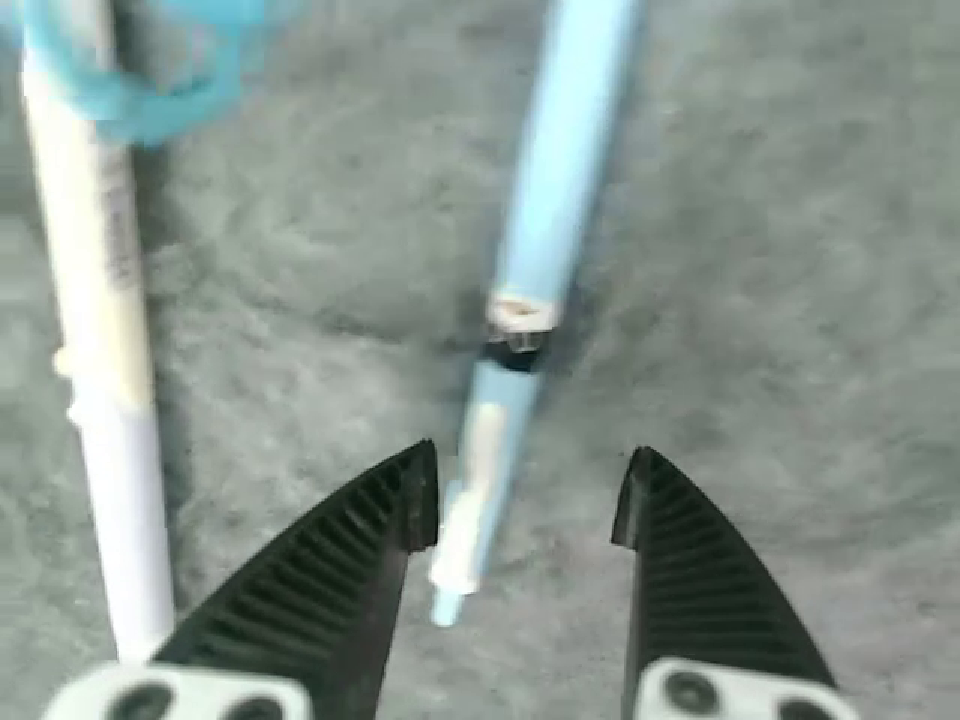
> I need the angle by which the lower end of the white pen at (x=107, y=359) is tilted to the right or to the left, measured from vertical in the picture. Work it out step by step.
Ends: lower (x=149, y=658); upper (x=65, y=47)
Result: right by 8°
